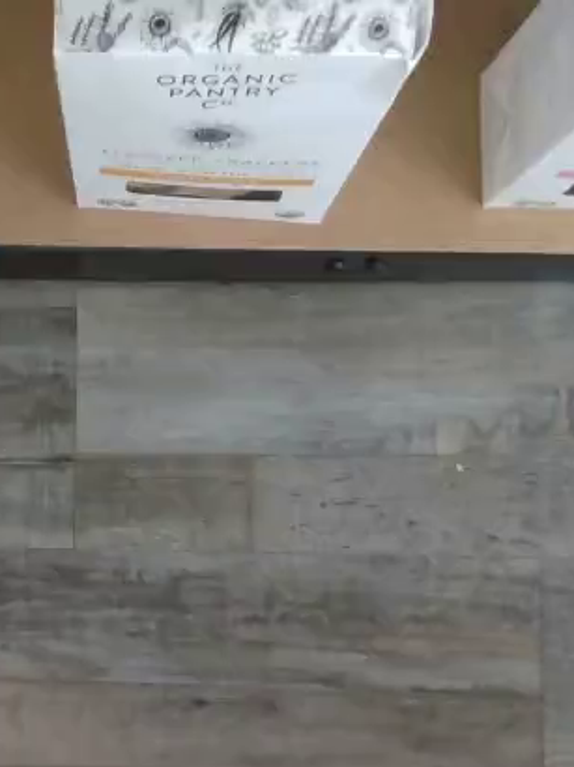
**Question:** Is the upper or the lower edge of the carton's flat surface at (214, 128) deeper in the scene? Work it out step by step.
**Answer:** Normal (right, down, forward): (-0.04, 0.99, -0.16)
Result: Lower

